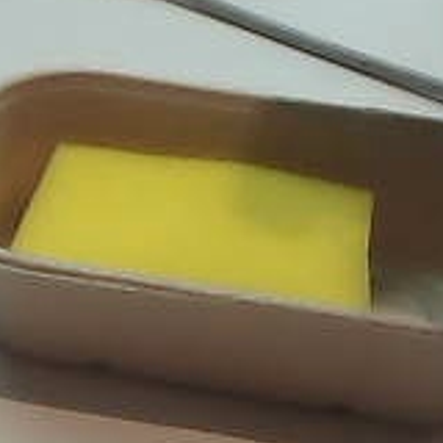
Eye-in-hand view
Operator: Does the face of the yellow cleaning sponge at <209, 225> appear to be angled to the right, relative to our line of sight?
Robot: yes
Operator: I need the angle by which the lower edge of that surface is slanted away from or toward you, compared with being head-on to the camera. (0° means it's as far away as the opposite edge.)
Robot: 55 deg toward me
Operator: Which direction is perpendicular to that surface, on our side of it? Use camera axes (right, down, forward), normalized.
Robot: [0.14, -0.81, -0.56]
